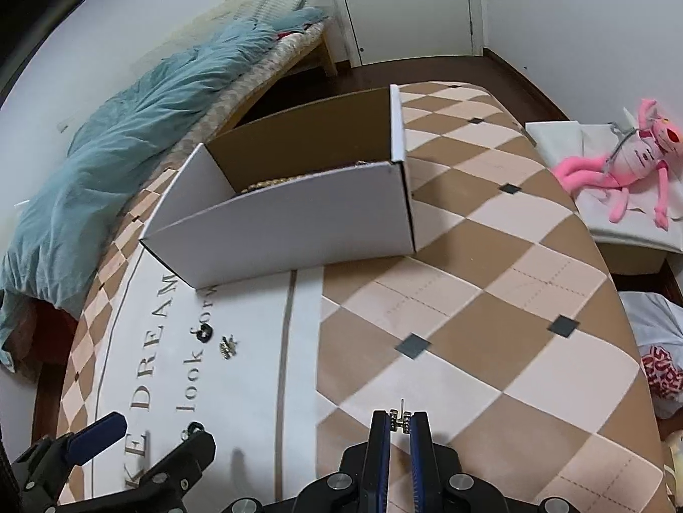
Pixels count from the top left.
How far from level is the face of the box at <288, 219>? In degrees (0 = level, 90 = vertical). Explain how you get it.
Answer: Normal (right, down, forward): x=-0.06, y=0.79, z=-0.62
Up: x=-0.29, y=-0.62, z=-0.73
Result: 89°.
